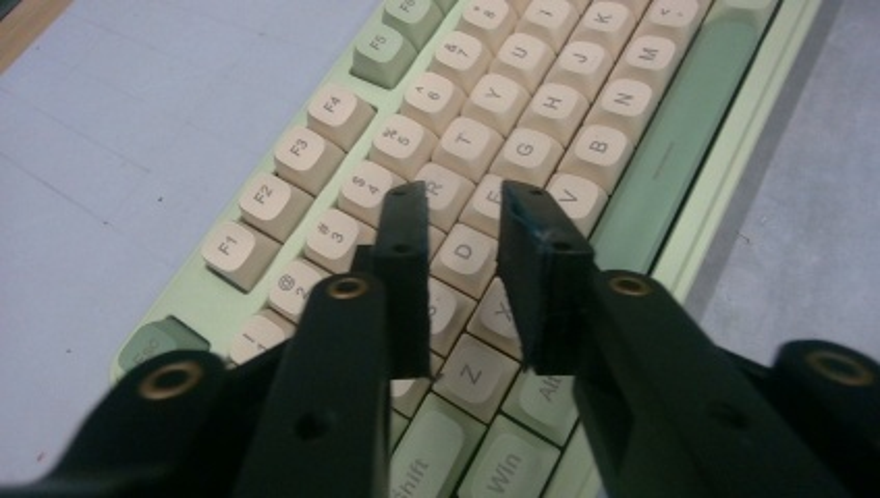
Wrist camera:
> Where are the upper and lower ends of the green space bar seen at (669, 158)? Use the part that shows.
(737, 19) and (612, 273)
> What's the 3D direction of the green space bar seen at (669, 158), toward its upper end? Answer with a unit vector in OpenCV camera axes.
x=0.51, y=-0.83, z=0.23
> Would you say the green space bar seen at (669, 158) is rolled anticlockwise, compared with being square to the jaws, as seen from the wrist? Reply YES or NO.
NO
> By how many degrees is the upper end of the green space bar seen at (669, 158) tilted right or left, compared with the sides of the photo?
Right by 26 degrees
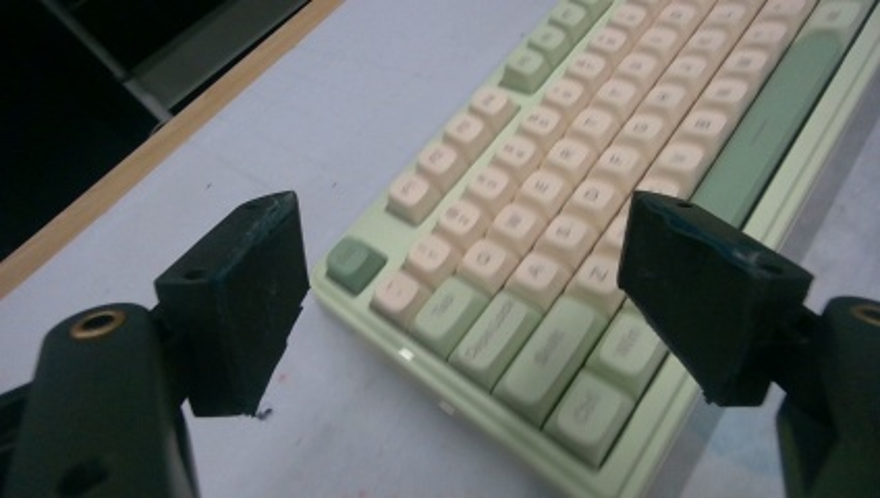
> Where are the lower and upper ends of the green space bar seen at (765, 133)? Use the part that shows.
(712, 215) and (833, 32)
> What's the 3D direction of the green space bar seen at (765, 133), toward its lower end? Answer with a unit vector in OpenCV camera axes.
x=-0.63, y=0.73, z=-0.27
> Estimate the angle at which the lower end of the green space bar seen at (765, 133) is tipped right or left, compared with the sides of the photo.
Left by 33 degrees
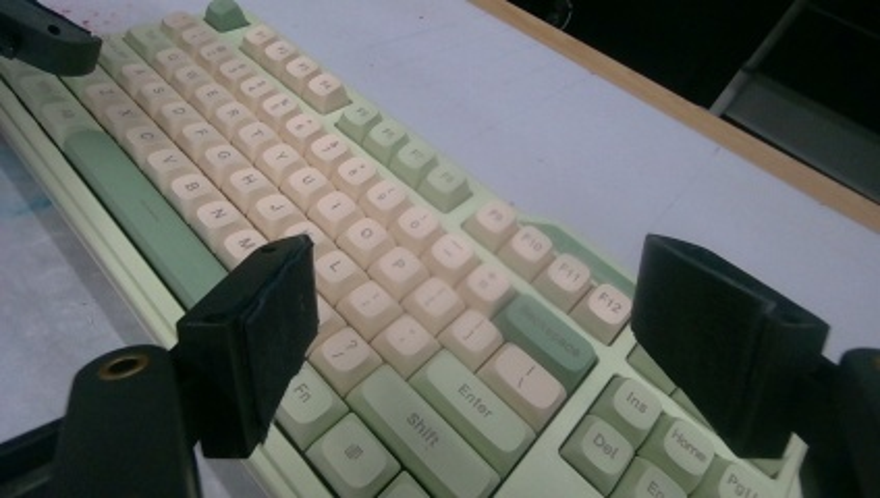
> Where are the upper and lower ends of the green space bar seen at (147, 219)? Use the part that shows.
(75, 132) and (208, 295)
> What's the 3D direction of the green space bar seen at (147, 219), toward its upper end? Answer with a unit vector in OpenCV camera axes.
x=-0.71, y=-0.61, z=0.34
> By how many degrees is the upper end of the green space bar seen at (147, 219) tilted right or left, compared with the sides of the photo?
Left by 39 degrees
